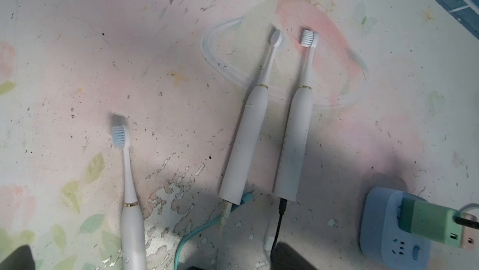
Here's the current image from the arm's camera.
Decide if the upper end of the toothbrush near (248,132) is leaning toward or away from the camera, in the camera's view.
away

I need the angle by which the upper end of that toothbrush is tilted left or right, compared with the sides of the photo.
16° right

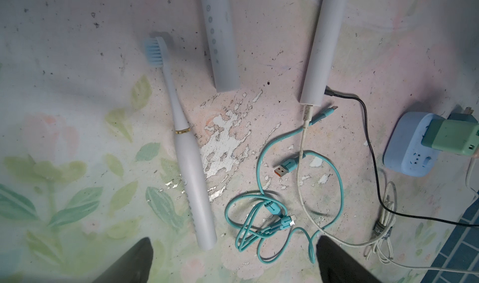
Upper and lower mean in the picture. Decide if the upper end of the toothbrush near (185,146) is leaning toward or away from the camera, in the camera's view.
toward

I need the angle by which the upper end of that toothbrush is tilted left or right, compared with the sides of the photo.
14° left

